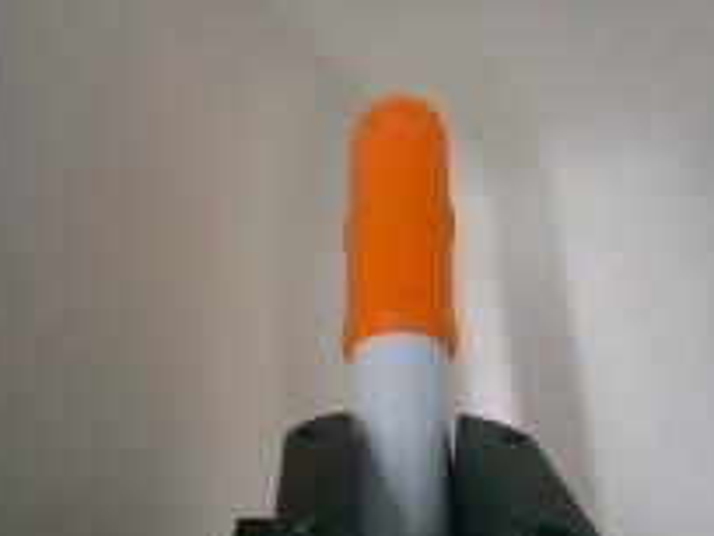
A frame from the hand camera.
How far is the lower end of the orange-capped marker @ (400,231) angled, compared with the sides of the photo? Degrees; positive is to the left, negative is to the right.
-1
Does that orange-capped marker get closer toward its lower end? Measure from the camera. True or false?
true
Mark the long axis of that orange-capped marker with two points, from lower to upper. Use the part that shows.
(402,357) and (398,96)
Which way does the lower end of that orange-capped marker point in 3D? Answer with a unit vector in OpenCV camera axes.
[-0.01, 0.86, -0.52]
